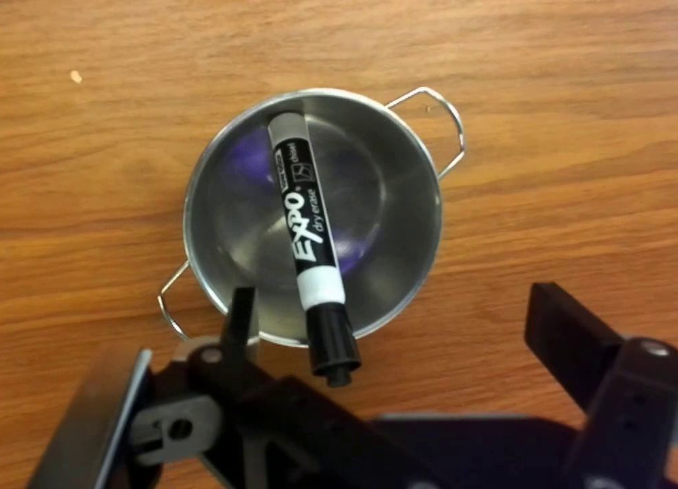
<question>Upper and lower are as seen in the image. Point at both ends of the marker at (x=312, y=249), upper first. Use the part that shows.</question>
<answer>(x=285, y=112) and (x=339, y=386)</answer>
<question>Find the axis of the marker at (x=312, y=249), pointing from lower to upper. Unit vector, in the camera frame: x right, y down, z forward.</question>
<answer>x=-0.20, y=-0.88, z=0.44</answer>
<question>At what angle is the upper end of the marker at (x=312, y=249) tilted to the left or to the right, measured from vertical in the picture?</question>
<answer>left by 11°</answer>
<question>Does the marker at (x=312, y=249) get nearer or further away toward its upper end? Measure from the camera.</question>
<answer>further away</answer>
